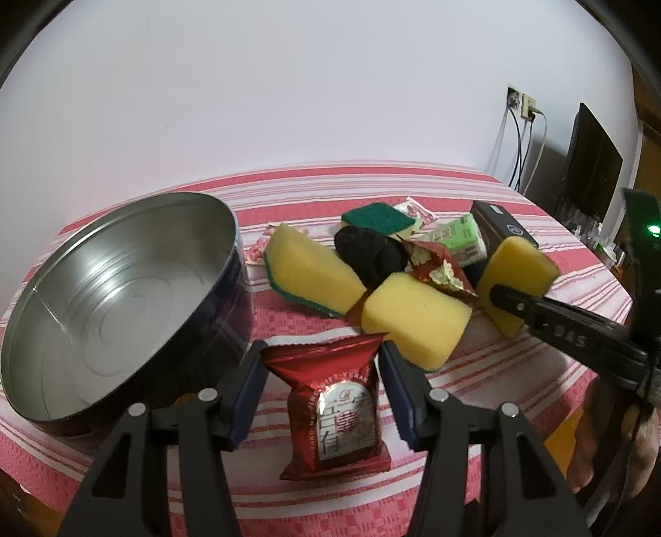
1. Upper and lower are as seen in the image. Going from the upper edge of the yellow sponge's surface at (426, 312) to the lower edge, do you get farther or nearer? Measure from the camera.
Nearer
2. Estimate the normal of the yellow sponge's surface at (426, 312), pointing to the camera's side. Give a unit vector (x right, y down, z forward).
[-0.01, -0.73, -0.68]
